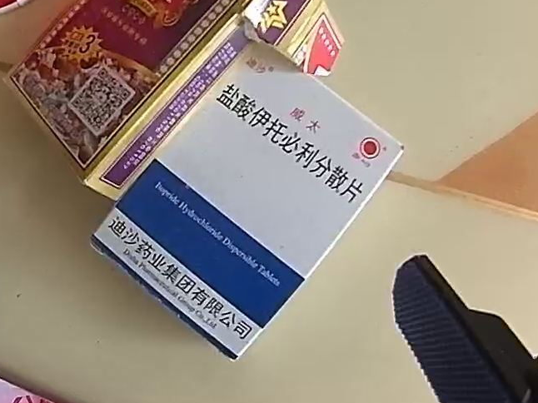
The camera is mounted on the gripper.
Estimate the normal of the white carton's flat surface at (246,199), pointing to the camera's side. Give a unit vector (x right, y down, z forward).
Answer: [0.00, -0.03, -1.00]
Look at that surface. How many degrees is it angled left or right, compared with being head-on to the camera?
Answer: 3° left
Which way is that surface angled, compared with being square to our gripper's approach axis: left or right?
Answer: Left
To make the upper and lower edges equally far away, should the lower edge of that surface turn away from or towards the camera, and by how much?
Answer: Turn it 2° away from the camera
